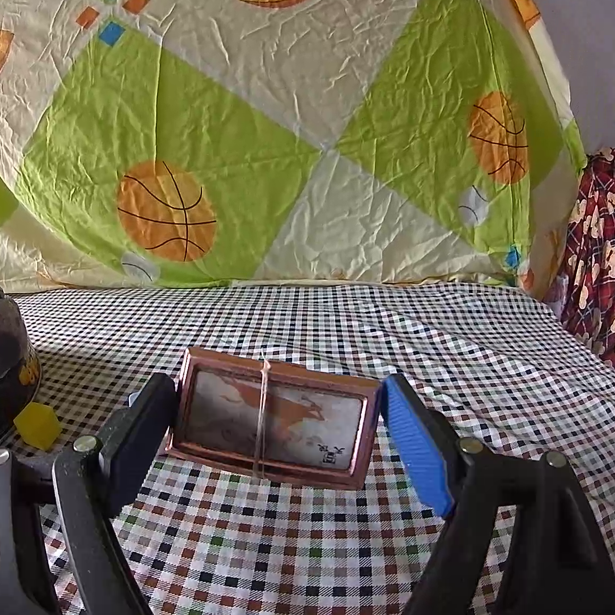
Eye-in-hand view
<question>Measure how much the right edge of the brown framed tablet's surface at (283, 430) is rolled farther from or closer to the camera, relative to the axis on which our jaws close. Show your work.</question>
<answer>Normal (right, down, forward): (0.07, -0.26, -0.96)
Line between the fingertips: (1.00, 0.00, 0.10)
Result: closer to the camera by 1°</answer>
